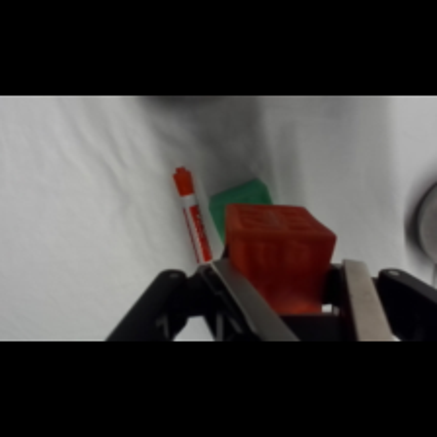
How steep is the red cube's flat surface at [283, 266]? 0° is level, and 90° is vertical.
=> 4 degrees
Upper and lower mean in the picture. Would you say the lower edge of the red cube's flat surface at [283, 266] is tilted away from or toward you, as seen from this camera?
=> away
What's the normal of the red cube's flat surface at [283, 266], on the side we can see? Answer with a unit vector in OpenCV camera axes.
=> x=0.05, y=0.26, z=-0.96
